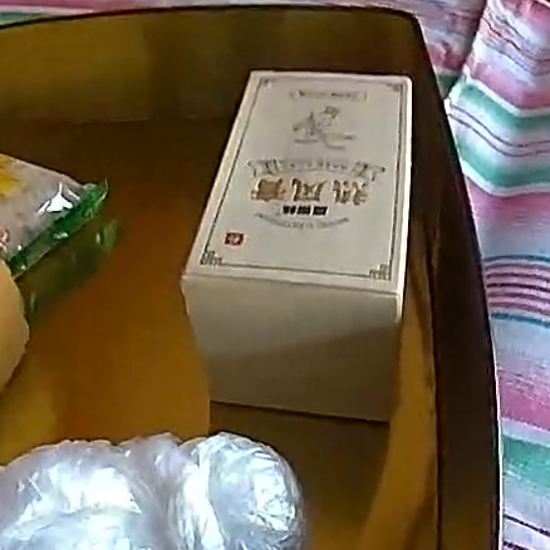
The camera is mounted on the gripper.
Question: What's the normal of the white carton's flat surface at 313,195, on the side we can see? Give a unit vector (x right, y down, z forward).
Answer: x=-0.08, y=-0.71, z=-0.70

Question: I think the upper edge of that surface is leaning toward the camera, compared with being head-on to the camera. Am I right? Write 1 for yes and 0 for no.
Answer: 0

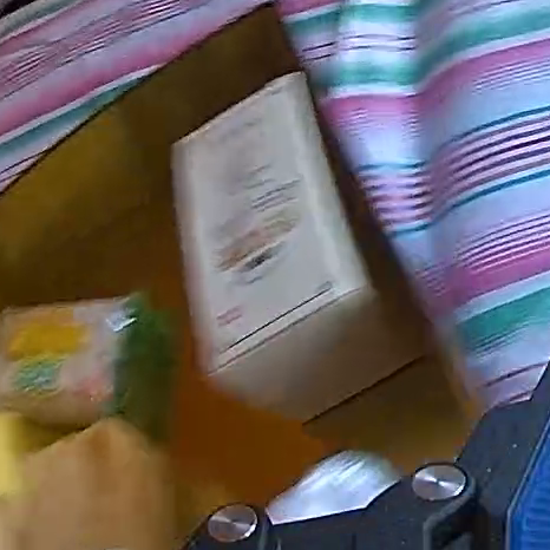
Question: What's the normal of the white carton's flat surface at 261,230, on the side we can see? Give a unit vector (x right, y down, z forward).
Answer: x=-0.52, y=-0.44, z=-0.73

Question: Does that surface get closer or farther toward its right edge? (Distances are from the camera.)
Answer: closer

